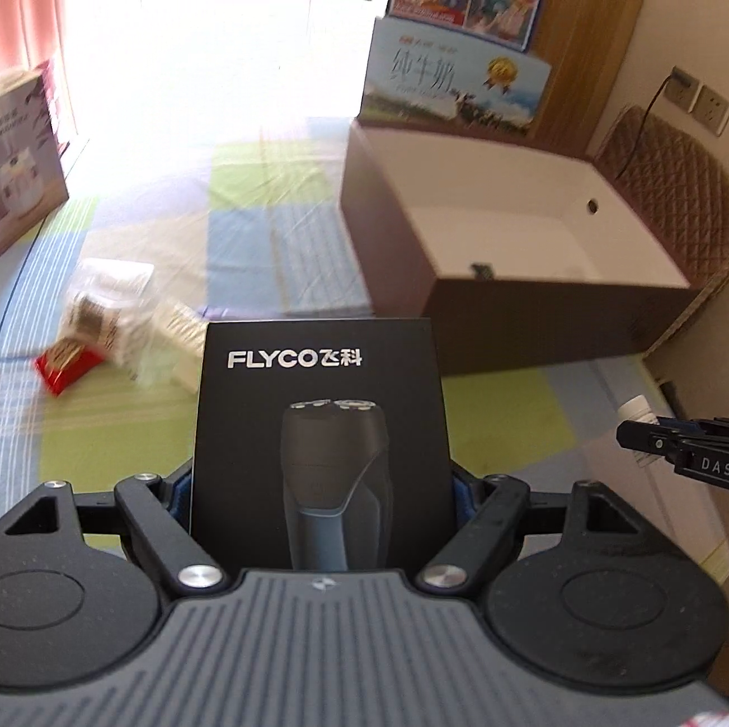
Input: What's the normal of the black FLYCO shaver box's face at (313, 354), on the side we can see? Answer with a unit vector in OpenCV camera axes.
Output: x=0.10, y=-0.41, z=-0.90
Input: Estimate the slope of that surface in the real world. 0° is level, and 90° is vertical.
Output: 11 deg
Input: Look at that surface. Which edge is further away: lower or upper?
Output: upper
